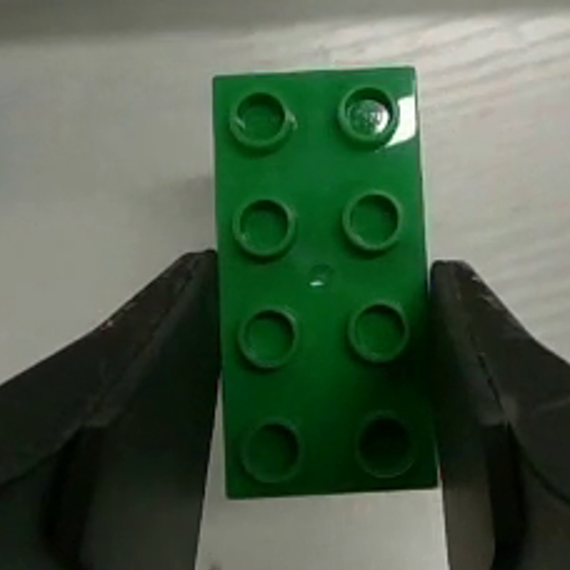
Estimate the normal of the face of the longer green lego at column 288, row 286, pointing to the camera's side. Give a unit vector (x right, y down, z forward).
(-0.11, -0.01, -0.99)
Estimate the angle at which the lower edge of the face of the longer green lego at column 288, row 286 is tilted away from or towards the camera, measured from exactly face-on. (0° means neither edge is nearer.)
1° towards.
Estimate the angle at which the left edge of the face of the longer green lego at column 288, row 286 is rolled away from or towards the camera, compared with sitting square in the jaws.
0°.
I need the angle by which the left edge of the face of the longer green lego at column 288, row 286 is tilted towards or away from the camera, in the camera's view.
6° away.
